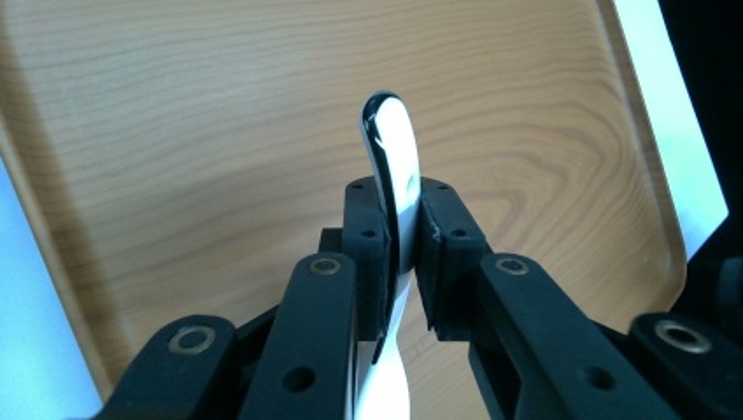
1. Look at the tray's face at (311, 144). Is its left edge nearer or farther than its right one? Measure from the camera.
Nearer
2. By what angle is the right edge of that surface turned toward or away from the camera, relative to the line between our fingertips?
Away from the camera by 34°
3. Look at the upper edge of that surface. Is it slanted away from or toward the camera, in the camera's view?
Away from the camera
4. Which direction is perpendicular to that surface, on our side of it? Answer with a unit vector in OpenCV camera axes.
(0.55, -0.13, -0.82)
